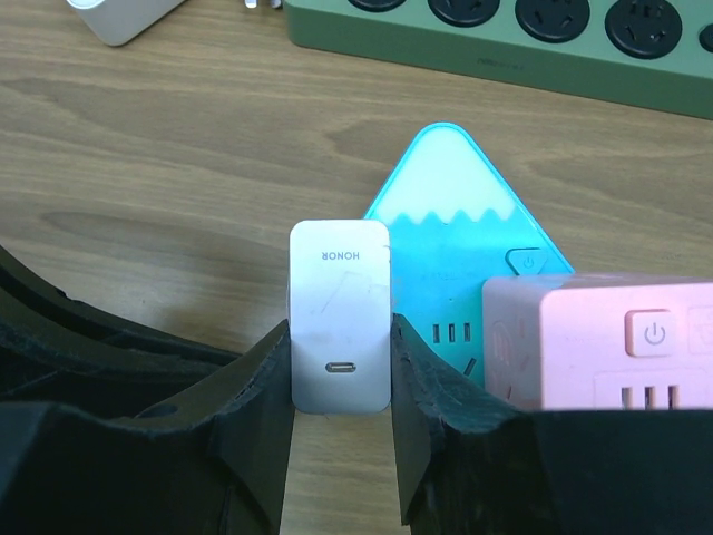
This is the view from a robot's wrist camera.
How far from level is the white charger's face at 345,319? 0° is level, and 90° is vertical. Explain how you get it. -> Normal (right, down, forward): [0.00, -0.02, -1.00]
Up: [-0.03, -0.21, -0.98]
Result: 11 degrees
